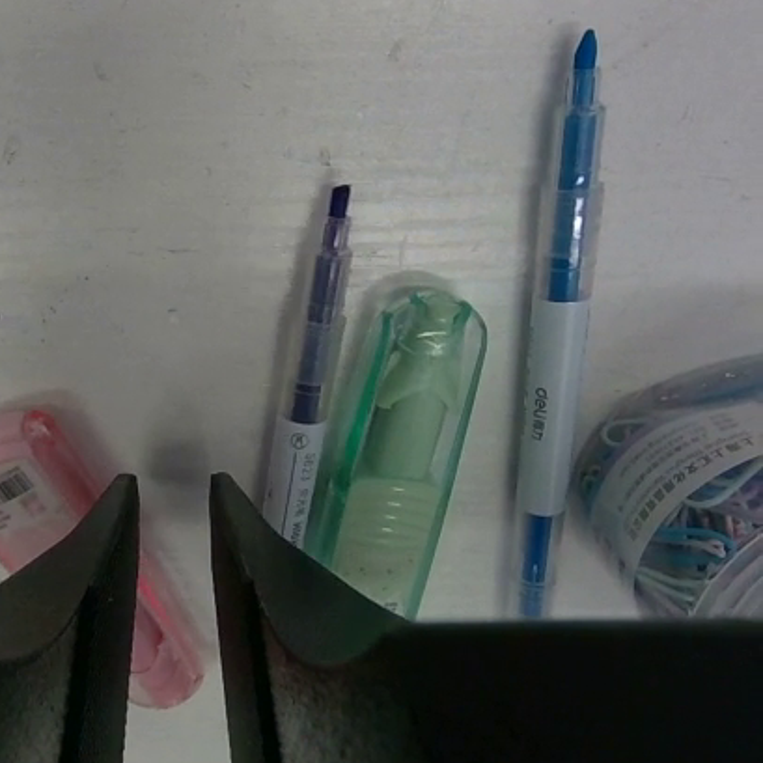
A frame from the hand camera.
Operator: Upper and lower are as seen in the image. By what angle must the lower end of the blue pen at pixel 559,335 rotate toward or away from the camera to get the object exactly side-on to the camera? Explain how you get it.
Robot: Ends: lower 528,617; upper 590,30
Axis, upper to lower (right, down, forward): [0.00, 0.91, 0.41]
Result: Turn it 23° toward the camera.
